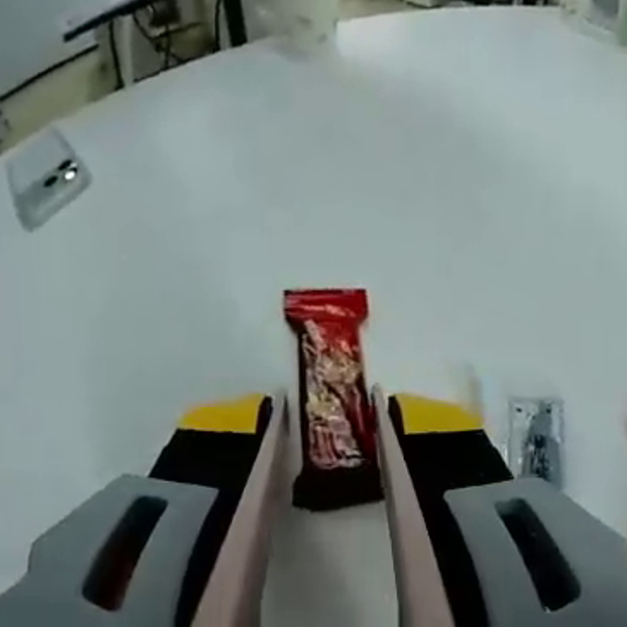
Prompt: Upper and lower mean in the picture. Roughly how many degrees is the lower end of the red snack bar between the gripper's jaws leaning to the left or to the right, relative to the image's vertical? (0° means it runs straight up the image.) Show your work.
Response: Ends: lower (343, 508); upper (325, 288)
Result: right by 5 degrees

